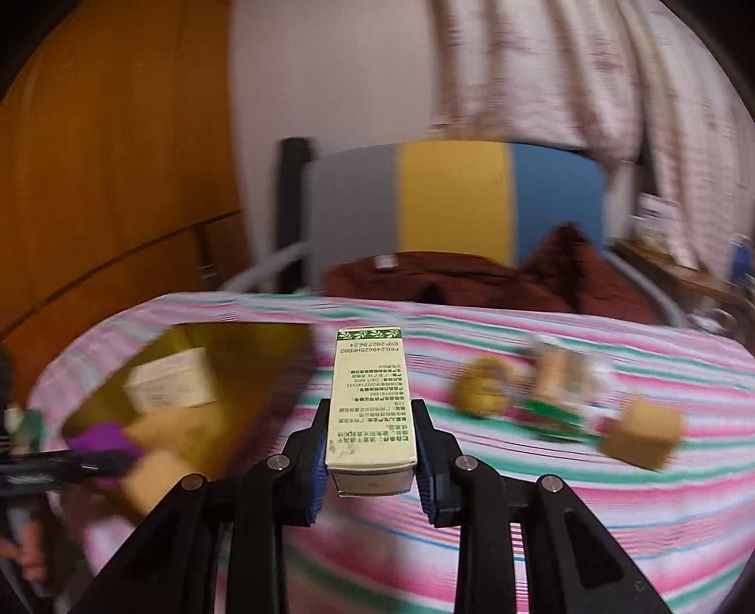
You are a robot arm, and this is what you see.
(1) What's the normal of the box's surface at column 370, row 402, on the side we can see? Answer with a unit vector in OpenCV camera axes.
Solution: [0.01, -0.84, -0.55]
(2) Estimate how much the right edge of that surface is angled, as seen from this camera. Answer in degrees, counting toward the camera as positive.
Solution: 0
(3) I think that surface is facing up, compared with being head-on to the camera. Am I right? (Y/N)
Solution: Y
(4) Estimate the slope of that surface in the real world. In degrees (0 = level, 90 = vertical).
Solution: 8 degrees.
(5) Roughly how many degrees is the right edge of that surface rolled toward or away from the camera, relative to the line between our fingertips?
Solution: Toward by 1 degree.
